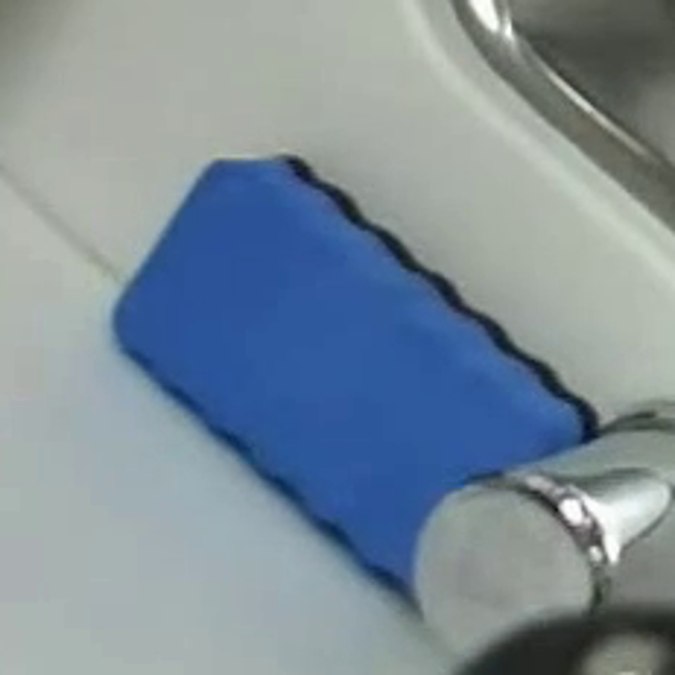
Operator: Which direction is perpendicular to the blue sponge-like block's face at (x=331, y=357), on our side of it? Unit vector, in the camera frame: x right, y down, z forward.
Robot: x=-0.61, y=-0.06, z=-0.79
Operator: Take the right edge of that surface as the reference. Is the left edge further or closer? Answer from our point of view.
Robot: further
